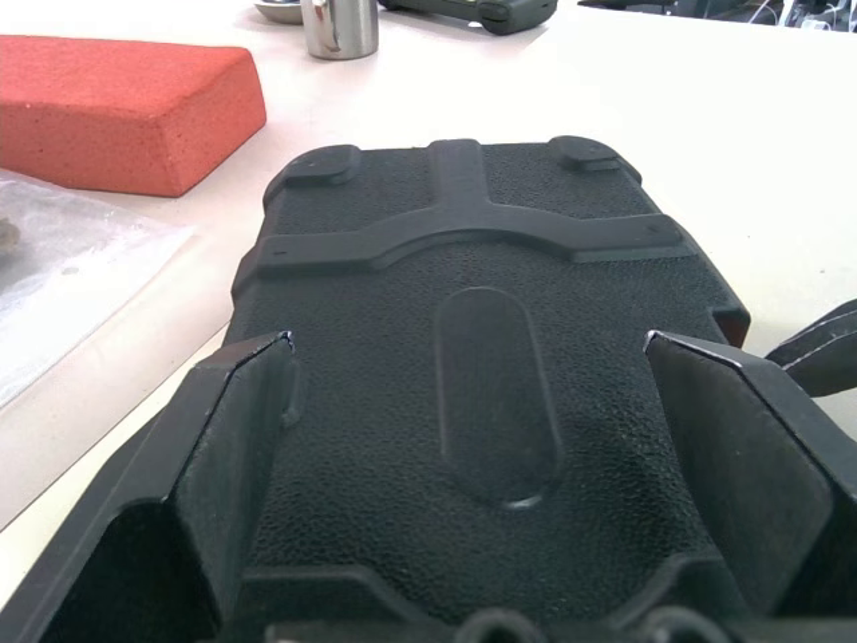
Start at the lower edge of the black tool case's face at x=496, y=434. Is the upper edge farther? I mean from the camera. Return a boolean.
True
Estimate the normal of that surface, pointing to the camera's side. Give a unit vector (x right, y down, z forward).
(-0.04, -0.73, -0.68)
